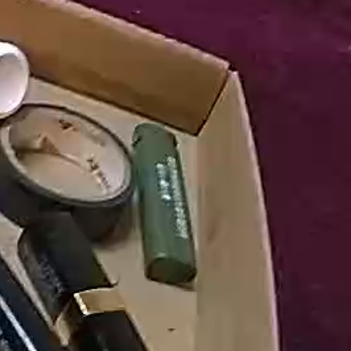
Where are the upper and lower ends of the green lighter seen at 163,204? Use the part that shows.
151,121 and 171,288
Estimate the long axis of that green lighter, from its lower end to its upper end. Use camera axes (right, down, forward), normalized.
x=-0.11, y=-0.65, z=0.75
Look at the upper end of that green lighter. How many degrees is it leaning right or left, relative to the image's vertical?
7 deg left
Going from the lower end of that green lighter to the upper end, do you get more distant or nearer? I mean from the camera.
more distant
